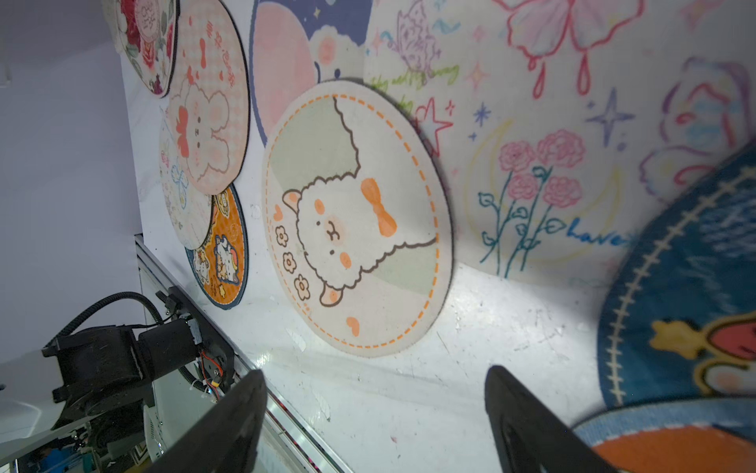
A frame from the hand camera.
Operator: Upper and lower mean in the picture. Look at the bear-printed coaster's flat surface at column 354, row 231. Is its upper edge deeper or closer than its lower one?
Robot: closer
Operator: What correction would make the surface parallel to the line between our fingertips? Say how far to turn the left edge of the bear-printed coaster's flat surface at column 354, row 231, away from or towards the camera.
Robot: turn it 36 degrees towards the camera
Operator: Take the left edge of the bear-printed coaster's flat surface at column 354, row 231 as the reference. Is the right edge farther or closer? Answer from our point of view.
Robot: closer
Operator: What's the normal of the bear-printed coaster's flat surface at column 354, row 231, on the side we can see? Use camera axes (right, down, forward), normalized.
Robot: [-0.58, 0.19, -0.79]
